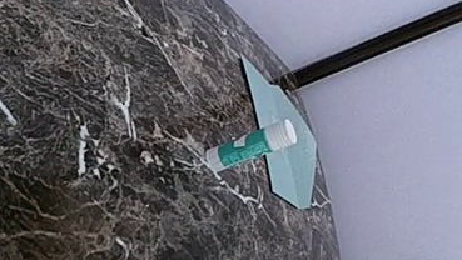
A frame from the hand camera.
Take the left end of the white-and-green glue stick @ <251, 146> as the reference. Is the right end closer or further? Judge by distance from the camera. closer
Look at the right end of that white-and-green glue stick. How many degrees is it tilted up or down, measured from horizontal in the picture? up by 20°
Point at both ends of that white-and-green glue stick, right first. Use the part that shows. <295, 130> and <207, 162>
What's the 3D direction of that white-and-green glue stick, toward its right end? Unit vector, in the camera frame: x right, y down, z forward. (0.86, -0.35, -0.38)
